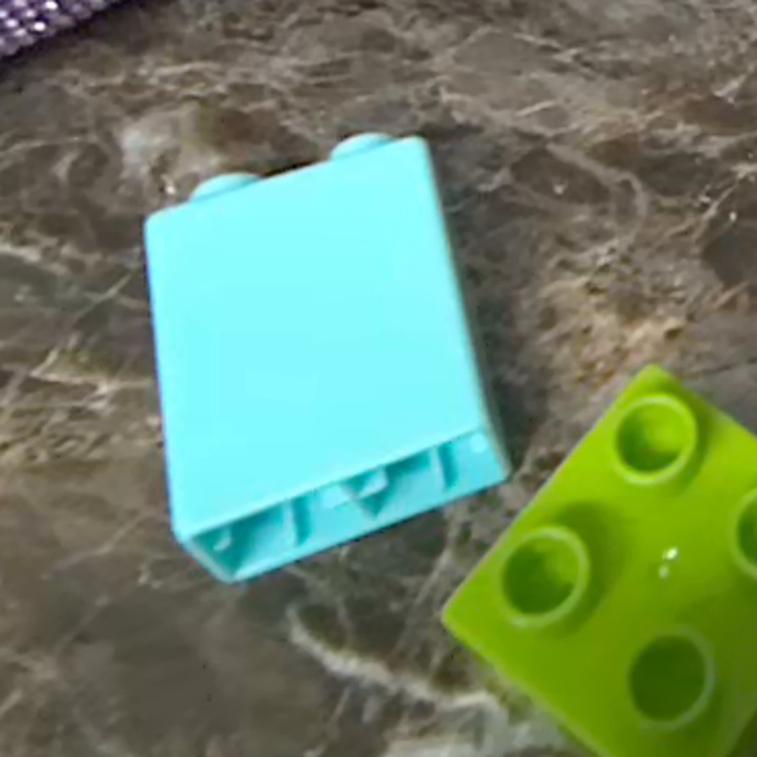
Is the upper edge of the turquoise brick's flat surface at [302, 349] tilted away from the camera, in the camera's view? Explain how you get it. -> Normal (right, down, forward): (-0.27, -0.39, -0.88)
Result: Yep.
